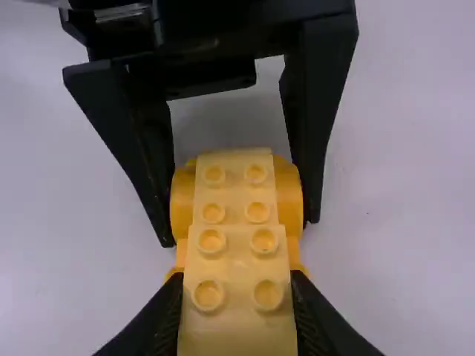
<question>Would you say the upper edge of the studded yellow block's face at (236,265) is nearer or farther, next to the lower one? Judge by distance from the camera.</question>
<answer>farther</answer>
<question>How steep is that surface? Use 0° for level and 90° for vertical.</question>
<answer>9°</answer>
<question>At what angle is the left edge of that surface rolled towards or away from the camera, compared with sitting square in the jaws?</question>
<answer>away from the camera by 1°</answer>
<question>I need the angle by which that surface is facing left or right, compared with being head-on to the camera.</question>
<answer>left by 2°</answer>
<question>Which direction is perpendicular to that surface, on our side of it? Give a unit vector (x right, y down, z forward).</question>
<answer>[-0.03, -0.63, -0.77]</answer>
